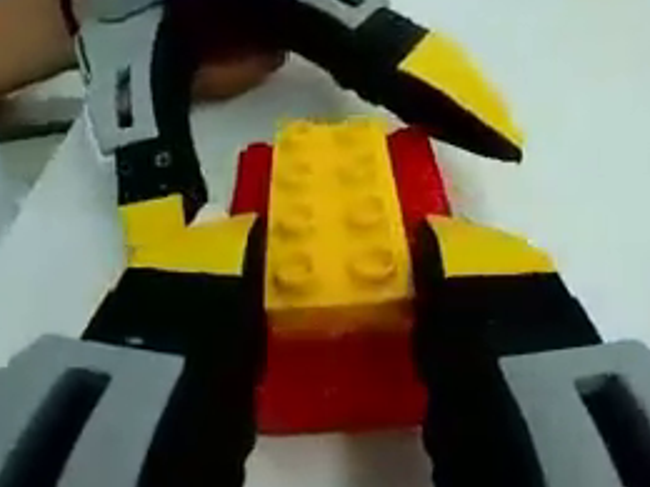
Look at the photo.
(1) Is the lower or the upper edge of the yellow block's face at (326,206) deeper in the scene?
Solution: the upper edge
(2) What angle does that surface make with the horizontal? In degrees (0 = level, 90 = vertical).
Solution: 3°
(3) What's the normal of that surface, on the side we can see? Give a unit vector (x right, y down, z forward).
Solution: x=-0.10, y=-0.67, z=-0.73
